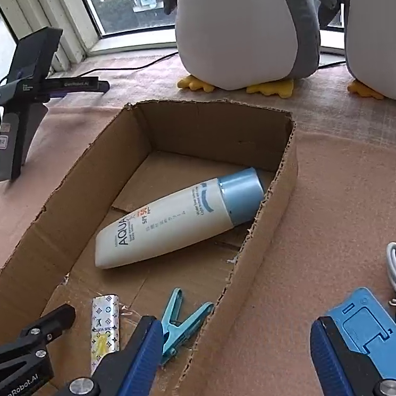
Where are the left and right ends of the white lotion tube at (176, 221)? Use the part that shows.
(92, 257) and (262, 187)
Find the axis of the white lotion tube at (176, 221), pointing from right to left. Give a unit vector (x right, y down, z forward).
[-0.92, 0.37, 0.15]
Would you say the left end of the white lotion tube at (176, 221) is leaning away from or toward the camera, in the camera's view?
away
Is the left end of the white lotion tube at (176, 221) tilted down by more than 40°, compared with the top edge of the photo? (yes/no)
no
